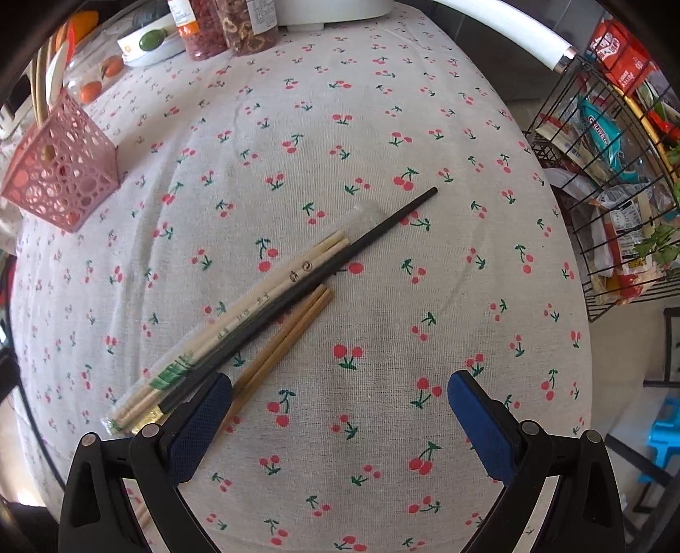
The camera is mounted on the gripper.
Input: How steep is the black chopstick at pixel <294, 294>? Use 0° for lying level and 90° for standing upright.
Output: 1°
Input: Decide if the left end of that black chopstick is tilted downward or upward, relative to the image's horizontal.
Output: Down
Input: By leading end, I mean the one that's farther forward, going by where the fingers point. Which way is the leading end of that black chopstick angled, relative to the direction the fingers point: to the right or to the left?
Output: Right
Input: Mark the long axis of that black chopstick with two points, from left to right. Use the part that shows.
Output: <159, 408> and <437, 189>
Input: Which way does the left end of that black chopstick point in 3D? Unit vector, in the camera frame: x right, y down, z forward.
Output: (-0.78, 0.60, -0.19)
